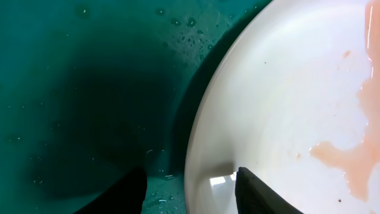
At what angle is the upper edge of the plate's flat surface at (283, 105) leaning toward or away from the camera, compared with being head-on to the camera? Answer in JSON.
{"direction": "toward", "degrees": 14}

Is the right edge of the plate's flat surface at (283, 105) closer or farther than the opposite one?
Farther.

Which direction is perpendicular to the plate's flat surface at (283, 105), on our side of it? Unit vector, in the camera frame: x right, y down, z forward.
[0.18, 0.20, -0.96]

